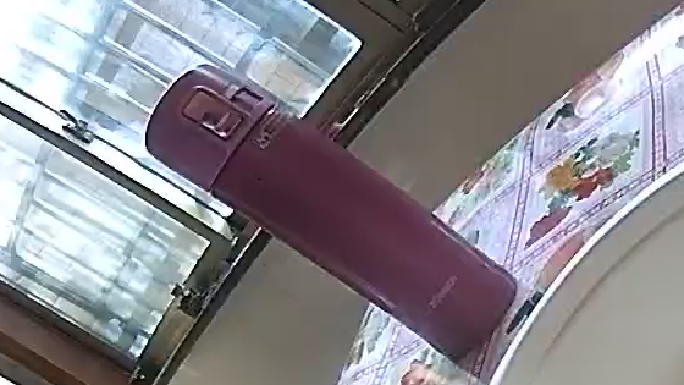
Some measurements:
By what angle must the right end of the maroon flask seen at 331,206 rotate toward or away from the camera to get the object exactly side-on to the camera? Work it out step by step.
Ends: right 496,326; left 162,96
Axis, left to right (right, down, forward): [0.80, 0.59, 0.10]
Result: turn it toward the camera by 6°
